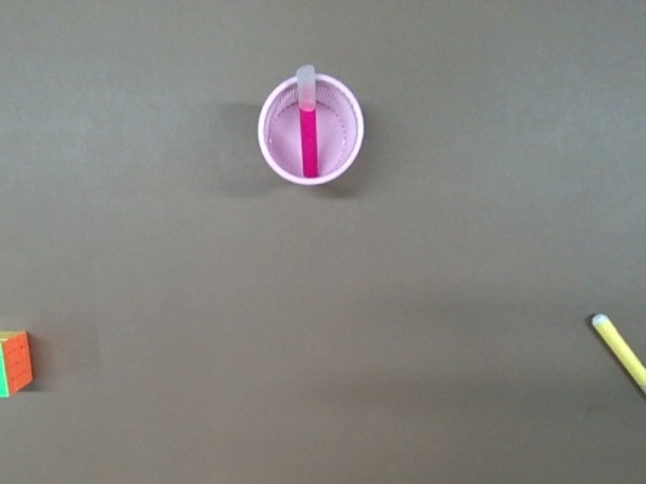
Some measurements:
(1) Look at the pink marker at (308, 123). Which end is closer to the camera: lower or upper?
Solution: upper
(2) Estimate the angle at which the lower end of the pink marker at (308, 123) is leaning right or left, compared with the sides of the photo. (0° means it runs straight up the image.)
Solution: right by 3°
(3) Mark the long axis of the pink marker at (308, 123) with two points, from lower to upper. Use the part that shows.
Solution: (310, 177) and (305, 65)
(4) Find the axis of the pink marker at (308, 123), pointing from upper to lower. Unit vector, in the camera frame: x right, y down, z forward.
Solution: [0.01, 0.56, 0.83]
